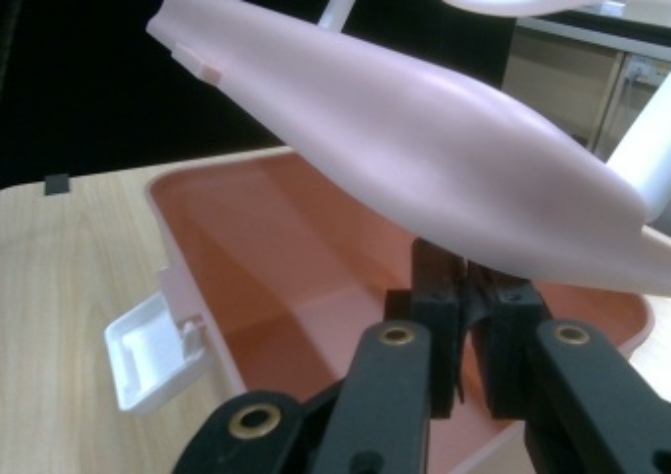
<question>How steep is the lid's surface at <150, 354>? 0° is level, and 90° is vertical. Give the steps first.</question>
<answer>Normal (right, down, forward): (-0.37, -0.65, -0.66)
Up: (0.00, -0.83, -0.56)
Result: 25 degrees</answer>
